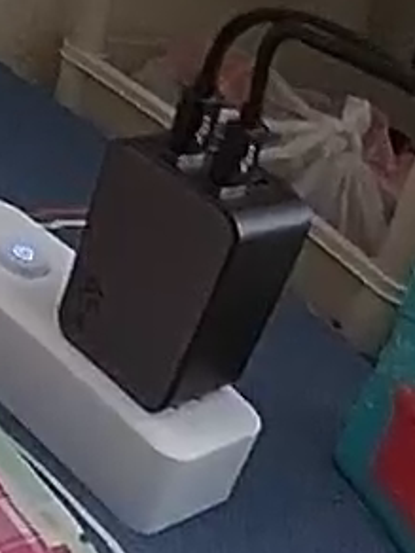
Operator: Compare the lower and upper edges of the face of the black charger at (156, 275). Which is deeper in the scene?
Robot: the lower edge
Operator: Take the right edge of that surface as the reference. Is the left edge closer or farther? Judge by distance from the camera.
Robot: farther
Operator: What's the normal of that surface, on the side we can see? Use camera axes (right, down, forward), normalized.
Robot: x=-0.54, y=0.21, z=-0.82
